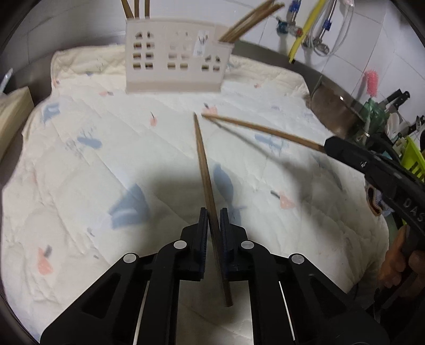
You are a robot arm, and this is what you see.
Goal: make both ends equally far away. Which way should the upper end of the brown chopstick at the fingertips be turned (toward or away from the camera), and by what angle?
Turn it 37 deg toward the camera
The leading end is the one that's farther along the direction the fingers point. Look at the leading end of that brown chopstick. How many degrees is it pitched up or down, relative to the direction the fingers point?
36 deg up
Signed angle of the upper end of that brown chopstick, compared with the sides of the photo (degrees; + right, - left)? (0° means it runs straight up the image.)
-10
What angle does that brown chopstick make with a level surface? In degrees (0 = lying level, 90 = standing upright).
2 deg
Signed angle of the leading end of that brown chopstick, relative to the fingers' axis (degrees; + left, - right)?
11
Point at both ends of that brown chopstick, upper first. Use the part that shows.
(x=195, y=112) and (x=228, y=306)
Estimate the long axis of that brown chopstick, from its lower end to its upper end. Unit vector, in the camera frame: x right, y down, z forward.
x=-0.15, y=-0.78, z=0.61
